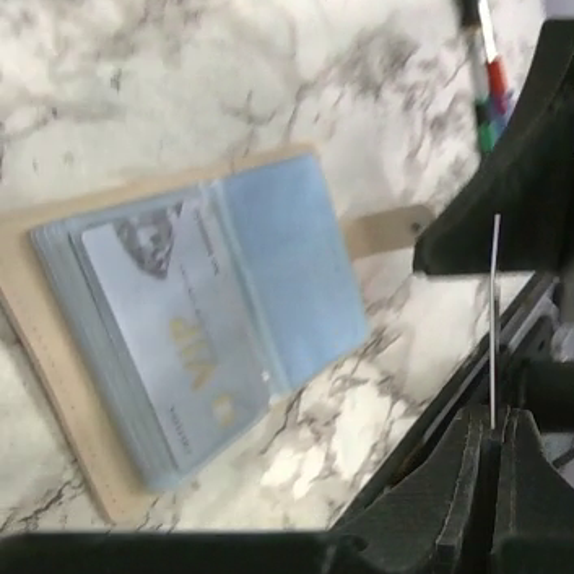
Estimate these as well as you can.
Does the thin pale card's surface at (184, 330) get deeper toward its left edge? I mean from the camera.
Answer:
No.
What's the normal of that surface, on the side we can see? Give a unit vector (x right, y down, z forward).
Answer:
[0.80, -0.10, -0.59]
